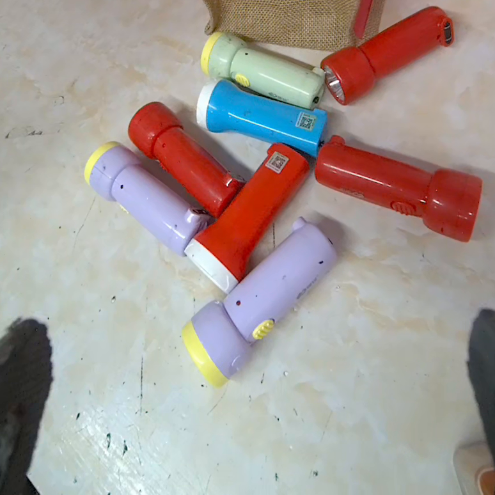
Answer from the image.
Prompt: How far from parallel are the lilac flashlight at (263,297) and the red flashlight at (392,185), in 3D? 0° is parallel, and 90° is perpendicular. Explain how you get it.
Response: Ends: right (325,235); left (195,364)
Axis, left to right (right, down, forward): x=0.77, y=-0.64, z=0.05
Other ends: right (477,215); left (317,158)
Other axis, left to right: x=0.84, y=0.38, z=-0.40
Result: 68°

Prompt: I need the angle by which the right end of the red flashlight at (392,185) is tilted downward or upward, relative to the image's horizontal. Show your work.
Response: Ends: right (477,215); left (317,158)
Result: Downward by 20°

